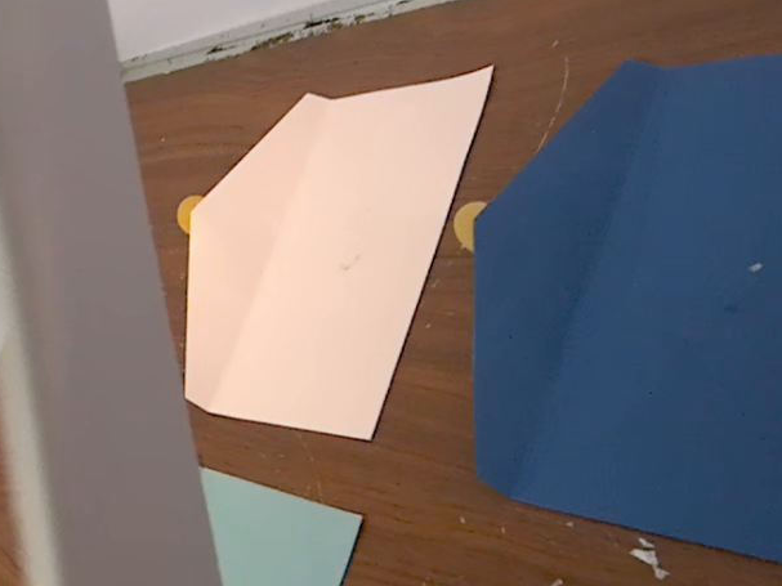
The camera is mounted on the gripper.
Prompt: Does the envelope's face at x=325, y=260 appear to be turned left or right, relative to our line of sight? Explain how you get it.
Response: Normal (right, down, forward): (-0.41, -0.53, -0.74)
Result: Left.

